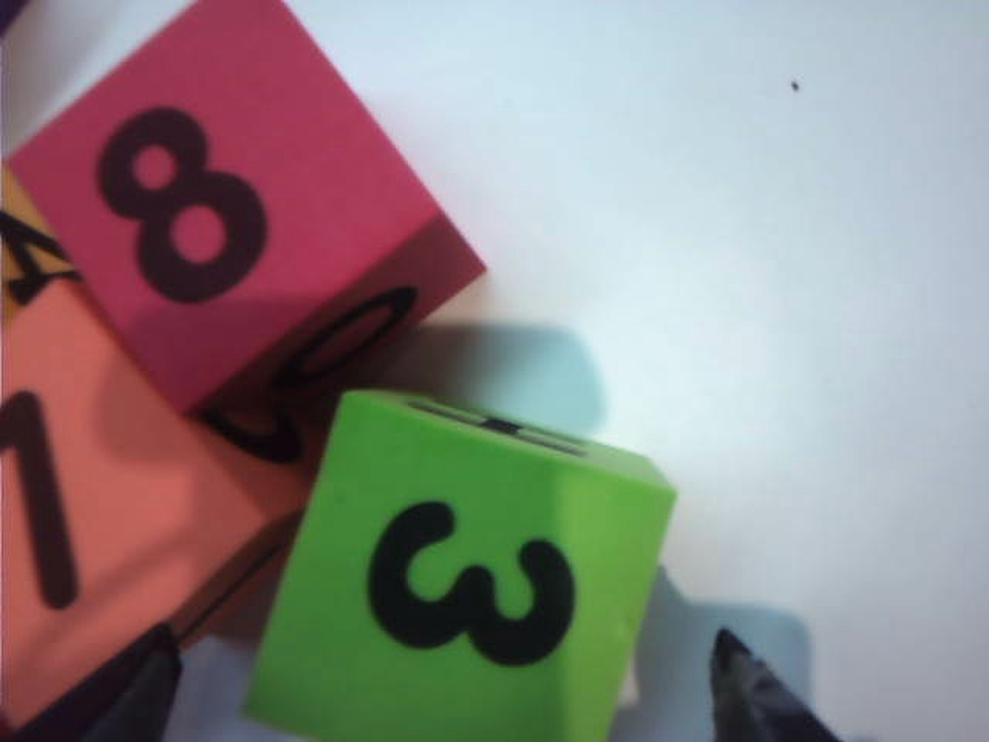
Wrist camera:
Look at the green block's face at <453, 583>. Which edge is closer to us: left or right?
the right edge

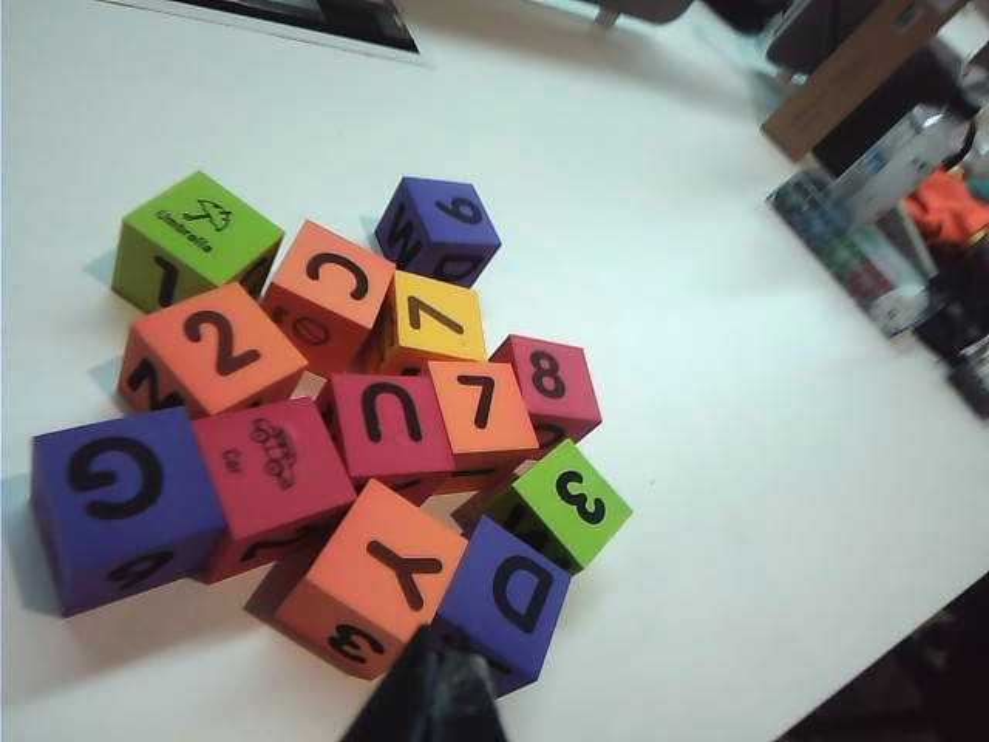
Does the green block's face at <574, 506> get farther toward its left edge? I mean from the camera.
no

